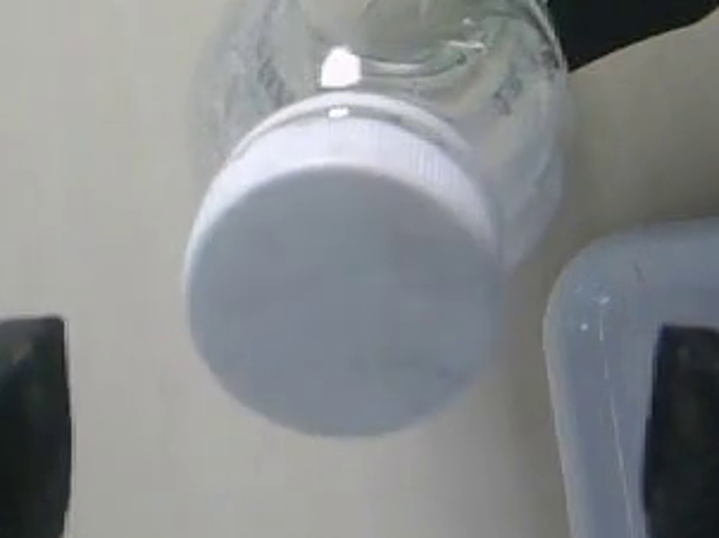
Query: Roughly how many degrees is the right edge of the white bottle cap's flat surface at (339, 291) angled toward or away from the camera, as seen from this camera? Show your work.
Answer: Normal (right, down, forward): [-0.06, 0.44, -0.89]
Result: 5 degrees toward the camera
